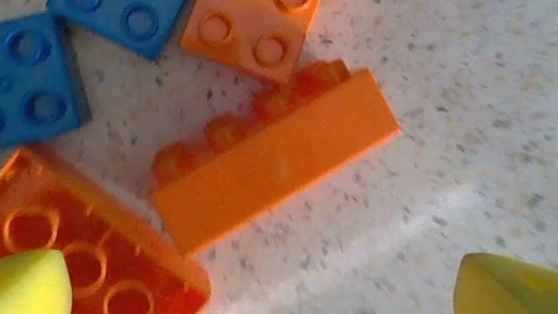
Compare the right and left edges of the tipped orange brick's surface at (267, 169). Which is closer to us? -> left
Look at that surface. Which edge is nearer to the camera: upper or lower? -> upper
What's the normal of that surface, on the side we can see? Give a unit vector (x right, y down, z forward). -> x=0.18, y=0.14, z=-0.97
